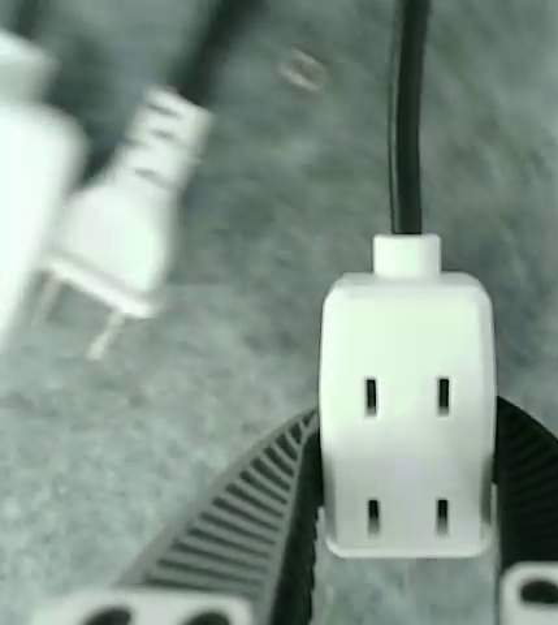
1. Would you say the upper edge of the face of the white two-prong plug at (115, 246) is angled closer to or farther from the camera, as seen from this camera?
Closer
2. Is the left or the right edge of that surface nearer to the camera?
Right
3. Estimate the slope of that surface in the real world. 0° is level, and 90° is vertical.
2°
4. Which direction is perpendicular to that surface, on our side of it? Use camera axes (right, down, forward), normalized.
(-0.19, 0.40, -0.90)
